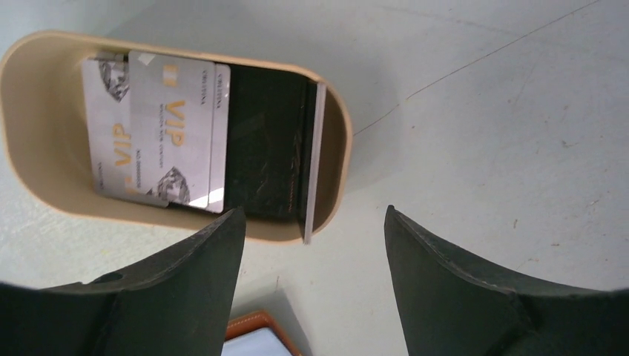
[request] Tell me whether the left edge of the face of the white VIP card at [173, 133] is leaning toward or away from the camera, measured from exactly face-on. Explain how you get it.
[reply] Normal (right, down, forward): (-0.16, 0.28, -0.95)
Result: Away
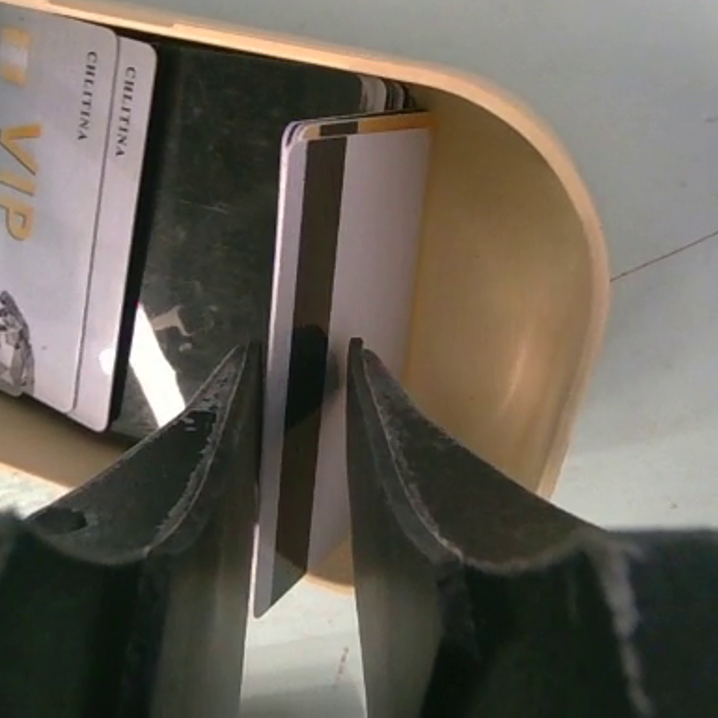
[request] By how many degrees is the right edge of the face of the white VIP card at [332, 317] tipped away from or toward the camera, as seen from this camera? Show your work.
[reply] Normal (right, down, forward): (0.90, 0.22, -0.37)
Result: Away by 65°
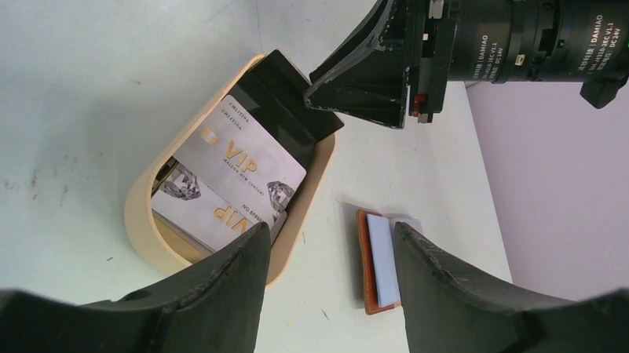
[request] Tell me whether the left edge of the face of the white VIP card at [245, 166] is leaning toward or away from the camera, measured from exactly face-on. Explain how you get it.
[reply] Normal (right, down, forward): (0.64, -0.17, -0.75)
Result: Toward
